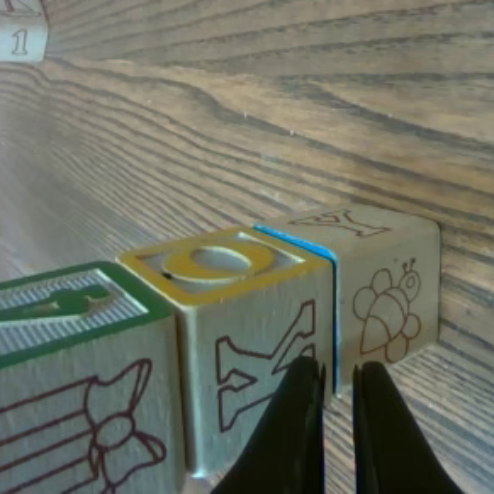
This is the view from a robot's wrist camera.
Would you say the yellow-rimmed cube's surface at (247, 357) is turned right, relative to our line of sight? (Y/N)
Y
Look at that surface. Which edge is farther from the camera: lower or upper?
lower
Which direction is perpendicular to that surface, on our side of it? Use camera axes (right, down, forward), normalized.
[0.56, 0.21, -0.80]
